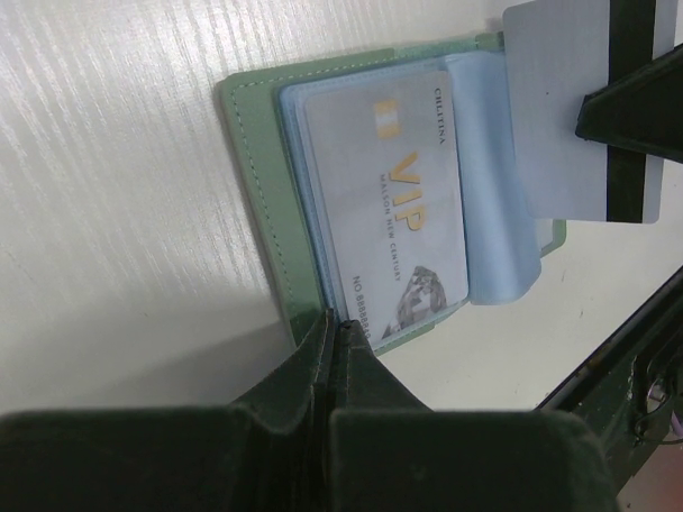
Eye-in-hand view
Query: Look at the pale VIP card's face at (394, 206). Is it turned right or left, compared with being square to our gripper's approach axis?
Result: Right
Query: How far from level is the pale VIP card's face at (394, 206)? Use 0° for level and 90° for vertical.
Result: 4 degrees
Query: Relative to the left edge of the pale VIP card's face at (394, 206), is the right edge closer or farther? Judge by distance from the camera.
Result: Farther
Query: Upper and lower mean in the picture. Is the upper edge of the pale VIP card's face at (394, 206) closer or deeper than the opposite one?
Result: Closer
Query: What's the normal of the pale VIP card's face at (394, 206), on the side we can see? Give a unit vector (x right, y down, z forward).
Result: [0.51, 0.21, -0.84]
